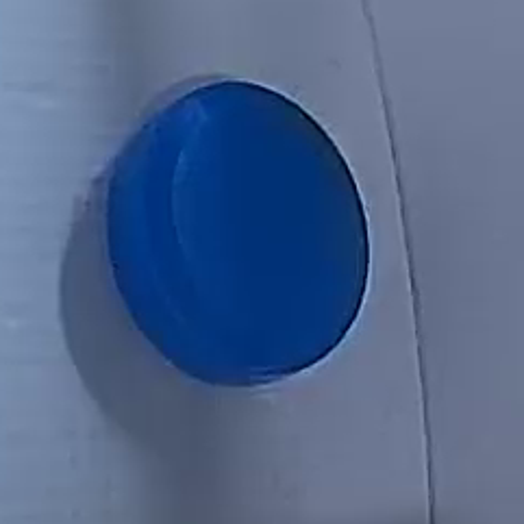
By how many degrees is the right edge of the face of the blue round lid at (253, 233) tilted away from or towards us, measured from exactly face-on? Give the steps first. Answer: Normal (right, down, forward): [0.61, -0.21, -0.76]
Result: away by 39 deg
